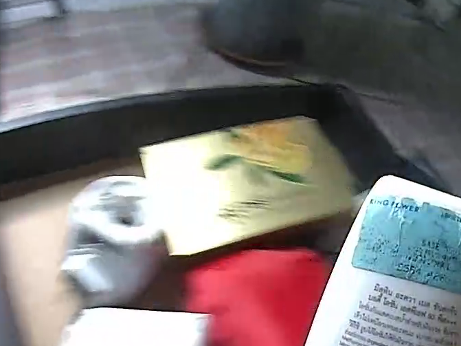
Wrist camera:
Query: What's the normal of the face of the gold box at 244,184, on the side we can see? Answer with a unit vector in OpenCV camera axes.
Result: [0.14, -0.63, -0.76]
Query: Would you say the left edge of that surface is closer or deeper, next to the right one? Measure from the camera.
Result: Closer.
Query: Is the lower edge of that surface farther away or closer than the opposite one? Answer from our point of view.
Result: Closer.
